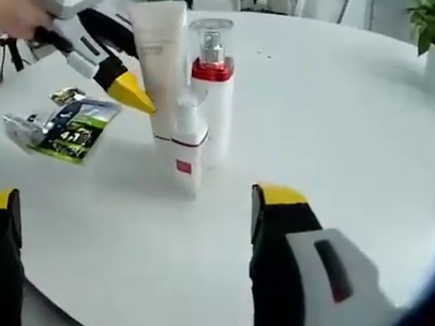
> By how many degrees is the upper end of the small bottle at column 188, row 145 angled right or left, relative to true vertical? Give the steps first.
Ends: upper column 187, row 93; lower column 187, row 197
Axis, lower to upper (right, down, forward): (0.07, -0.75, -0.66)
Up: (0.07, -0.66, -0.75)
Result: 0°.
